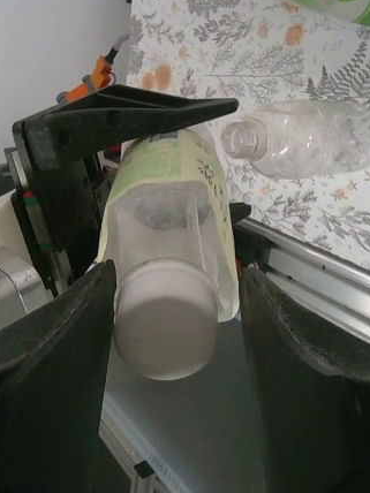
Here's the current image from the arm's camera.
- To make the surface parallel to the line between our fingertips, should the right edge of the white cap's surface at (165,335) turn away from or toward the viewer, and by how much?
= turn it 1 degree away from the viewer
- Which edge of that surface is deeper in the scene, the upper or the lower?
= lower
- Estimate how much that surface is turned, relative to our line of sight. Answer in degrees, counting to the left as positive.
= 3
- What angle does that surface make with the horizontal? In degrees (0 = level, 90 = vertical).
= 51 degrees
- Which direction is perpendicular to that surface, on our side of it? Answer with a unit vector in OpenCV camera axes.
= (-0.01, 0.24, -0.97)
